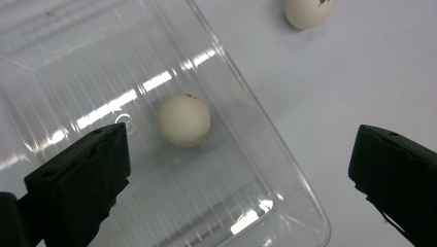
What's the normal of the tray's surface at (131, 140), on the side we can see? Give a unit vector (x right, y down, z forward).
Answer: x=0.10, y=-0.11, z=-0.99
